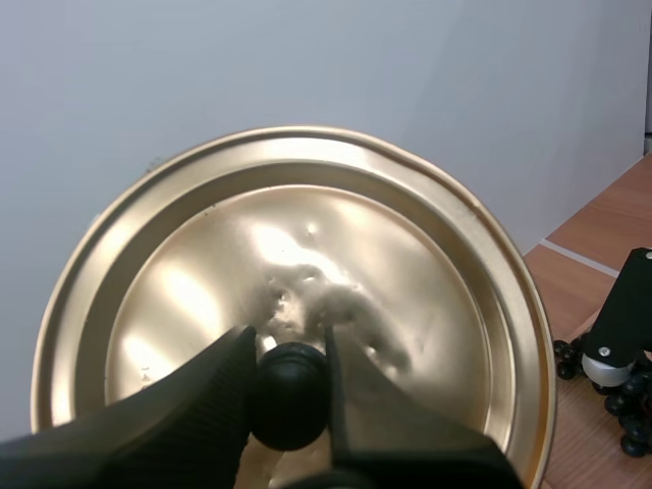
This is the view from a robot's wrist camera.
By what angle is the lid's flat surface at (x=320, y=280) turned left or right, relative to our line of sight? Left by 5°
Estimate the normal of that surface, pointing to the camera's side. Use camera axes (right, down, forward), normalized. x=-0.08, y=-0.10, z=-0.99
